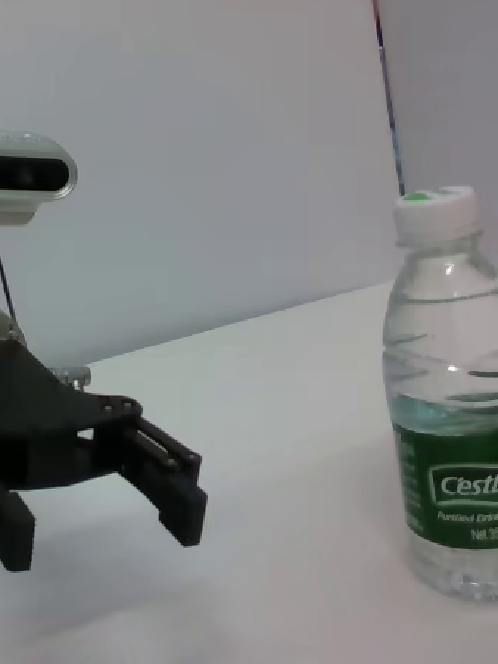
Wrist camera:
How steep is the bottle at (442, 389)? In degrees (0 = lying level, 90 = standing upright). 80 degrees.
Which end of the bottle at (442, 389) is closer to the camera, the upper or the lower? The upper end.
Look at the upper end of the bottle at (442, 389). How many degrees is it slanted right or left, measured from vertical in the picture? 1 degree left.
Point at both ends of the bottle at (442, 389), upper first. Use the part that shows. (439, 188) and (445, 597)
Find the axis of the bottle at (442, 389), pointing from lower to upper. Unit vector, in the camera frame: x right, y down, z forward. (-0.04, -0.98, -0.18)
